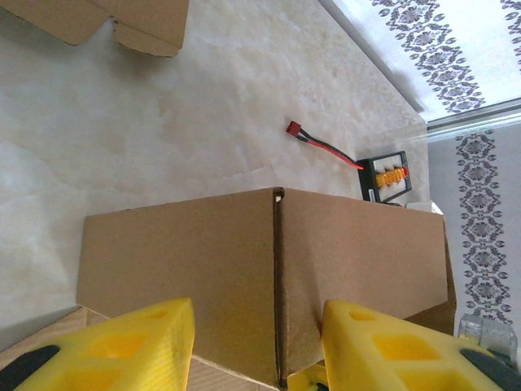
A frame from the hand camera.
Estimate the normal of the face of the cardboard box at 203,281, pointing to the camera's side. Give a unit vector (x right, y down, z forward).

[-0.68, -0.17, -0.72]

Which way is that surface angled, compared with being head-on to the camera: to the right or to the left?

left

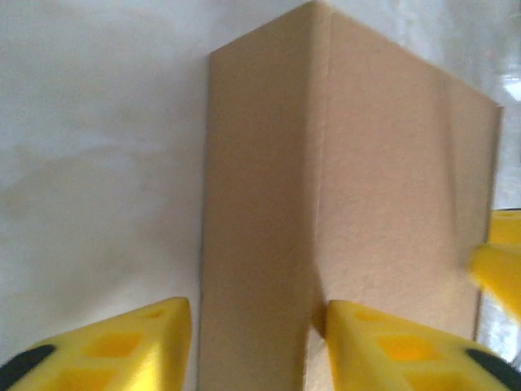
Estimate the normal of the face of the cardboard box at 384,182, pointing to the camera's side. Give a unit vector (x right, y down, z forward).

[0.64, 0.09, -0.77]

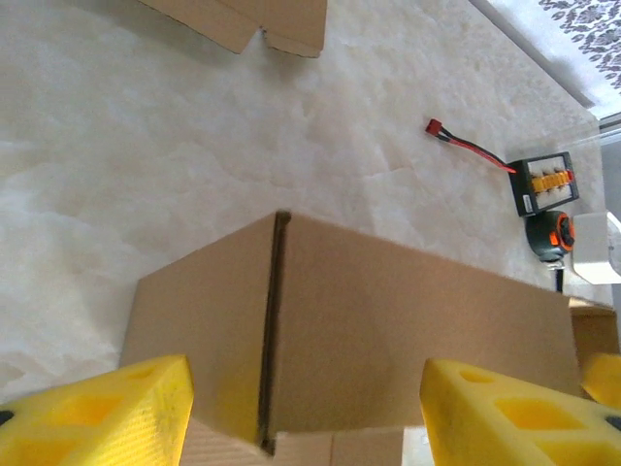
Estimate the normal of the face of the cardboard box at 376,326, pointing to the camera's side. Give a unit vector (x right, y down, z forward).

[0.58, -0.20, -0.79]

